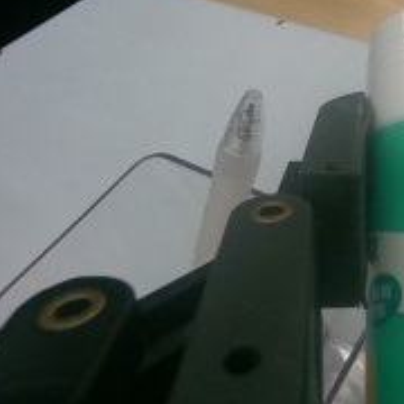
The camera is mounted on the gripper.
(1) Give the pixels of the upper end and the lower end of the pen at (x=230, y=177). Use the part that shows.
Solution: (x=261, y=92) and (x=198, y=266)
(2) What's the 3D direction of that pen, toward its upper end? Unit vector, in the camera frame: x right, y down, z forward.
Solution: (0.21, -0.73, -0.65)
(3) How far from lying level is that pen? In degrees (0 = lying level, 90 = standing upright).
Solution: 54°
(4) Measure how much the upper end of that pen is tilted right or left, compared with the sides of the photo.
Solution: 20° right
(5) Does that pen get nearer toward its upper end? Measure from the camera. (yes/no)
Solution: Yes
